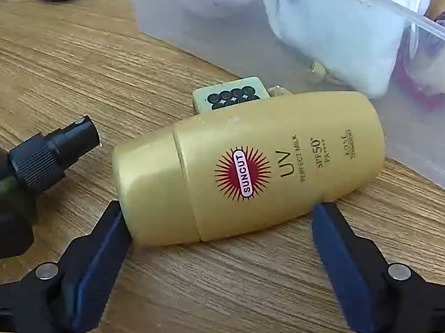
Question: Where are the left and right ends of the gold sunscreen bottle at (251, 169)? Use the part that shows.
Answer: (120, 203) and (381, 128)

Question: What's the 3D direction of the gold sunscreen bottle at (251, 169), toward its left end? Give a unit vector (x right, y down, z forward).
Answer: (-0.96, 0.26, -0.10)

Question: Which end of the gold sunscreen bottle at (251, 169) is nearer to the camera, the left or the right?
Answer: Left.

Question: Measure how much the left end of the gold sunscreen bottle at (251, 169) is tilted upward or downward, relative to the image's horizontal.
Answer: Down by 16 degrees.

